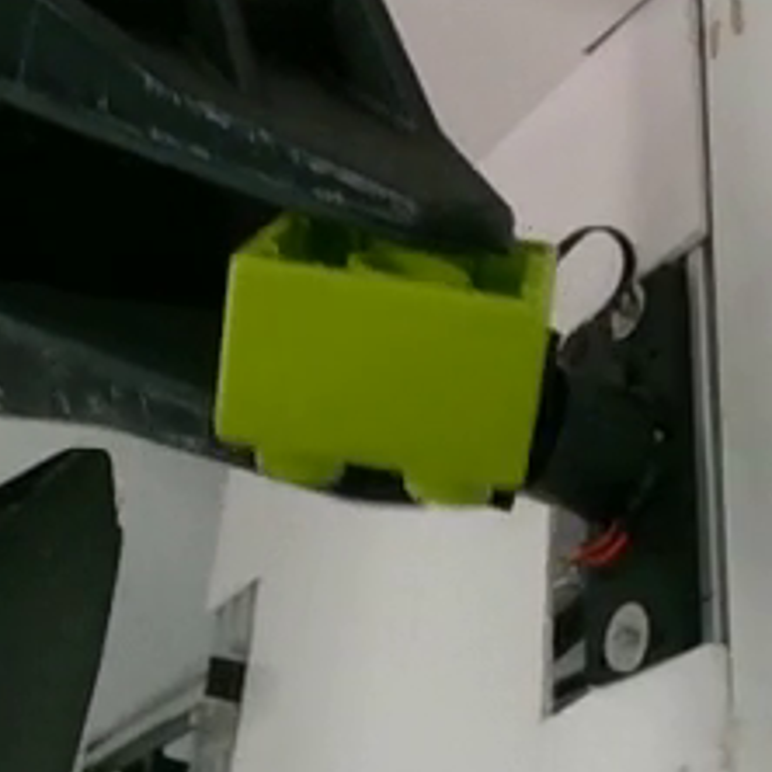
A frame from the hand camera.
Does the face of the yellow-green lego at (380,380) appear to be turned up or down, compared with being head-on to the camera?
down
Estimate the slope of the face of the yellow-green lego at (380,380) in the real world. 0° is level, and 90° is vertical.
69°
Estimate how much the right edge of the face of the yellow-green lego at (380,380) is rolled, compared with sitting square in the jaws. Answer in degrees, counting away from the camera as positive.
0
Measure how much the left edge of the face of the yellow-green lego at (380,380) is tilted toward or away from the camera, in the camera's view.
away from the camera by 6°
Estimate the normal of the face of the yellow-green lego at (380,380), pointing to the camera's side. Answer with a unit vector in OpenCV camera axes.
x=-0.09, y=0.25, z=-0.96
